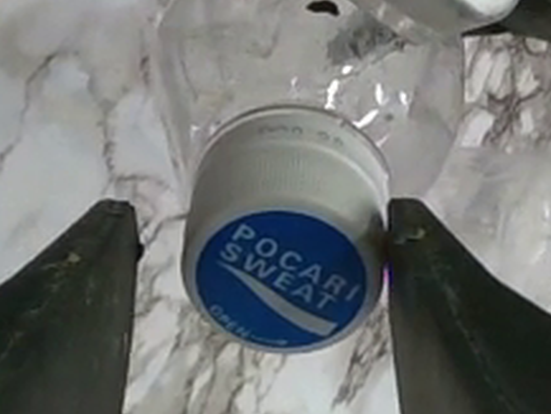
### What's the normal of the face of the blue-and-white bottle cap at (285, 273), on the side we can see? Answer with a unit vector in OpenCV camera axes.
x=-0.16, y=0.57, z=-0.81

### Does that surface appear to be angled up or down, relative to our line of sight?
Down.

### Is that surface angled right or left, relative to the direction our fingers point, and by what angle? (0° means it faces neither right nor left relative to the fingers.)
Left by 9 deg.

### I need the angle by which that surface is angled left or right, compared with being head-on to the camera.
Left by 11 deg.

